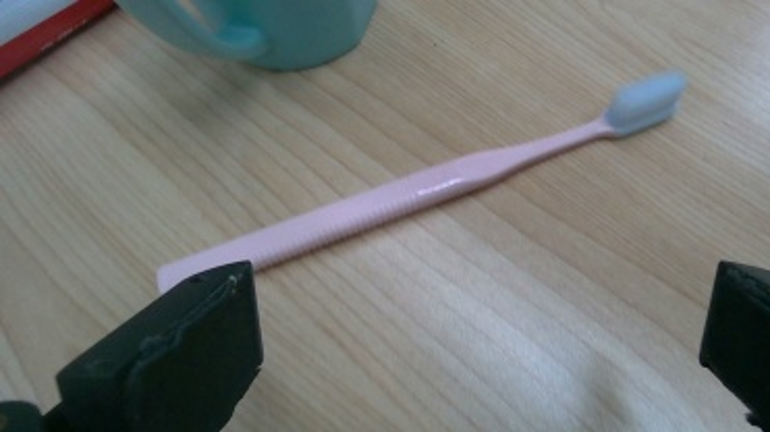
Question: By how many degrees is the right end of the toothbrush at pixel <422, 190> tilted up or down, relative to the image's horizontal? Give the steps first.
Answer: Ends: right <689, 96>; left <157, 285>
Result: 20 degrees up

